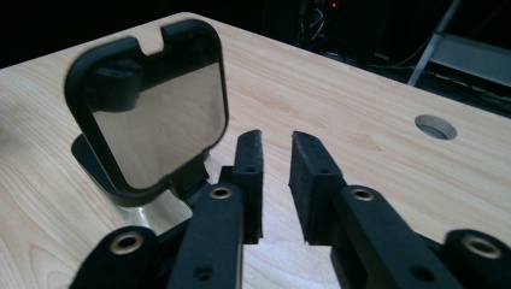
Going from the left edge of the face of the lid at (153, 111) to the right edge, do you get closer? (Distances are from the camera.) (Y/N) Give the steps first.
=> Normal (right, down, forward): (0.76, 0.39, -0.52)
Result: N
